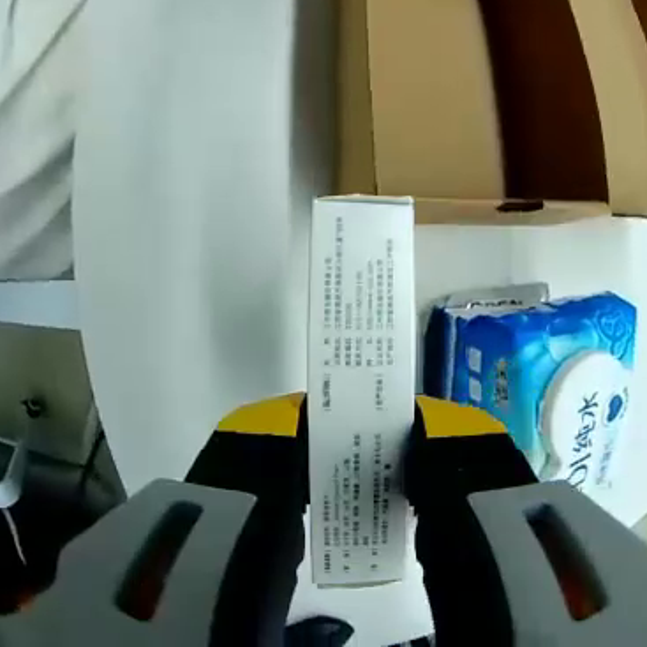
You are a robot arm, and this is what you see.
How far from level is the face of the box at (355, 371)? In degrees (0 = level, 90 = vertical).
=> 12°
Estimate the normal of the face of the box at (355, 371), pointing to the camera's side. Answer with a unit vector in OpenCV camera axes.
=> [0.02, 0.02, -1.00]
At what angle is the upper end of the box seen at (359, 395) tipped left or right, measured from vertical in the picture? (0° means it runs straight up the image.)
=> 1° right
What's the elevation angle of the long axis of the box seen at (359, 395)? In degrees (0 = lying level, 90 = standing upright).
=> 9°
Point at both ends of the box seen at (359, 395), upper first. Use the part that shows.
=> (361, 198) and (353, 586)
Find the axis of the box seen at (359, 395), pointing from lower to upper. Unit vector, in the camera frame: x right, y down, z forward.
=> [0.02, -1.00, -0.02]
